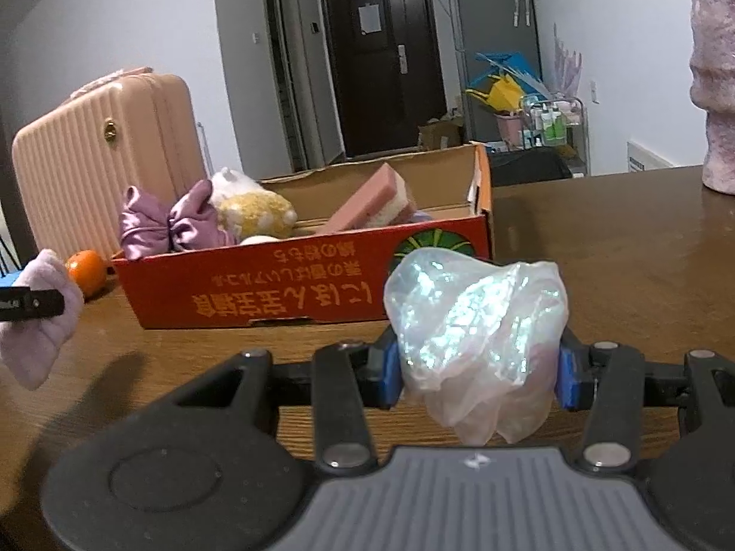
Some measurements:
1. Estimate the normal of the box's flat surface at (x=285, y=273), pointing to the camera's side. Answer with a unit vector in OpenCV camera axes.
x=-0.19, y=0.51, z=-0.84
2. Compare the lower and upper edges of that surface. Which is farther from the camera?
Lower
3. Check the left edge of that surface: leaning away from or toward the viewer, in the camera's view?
Away
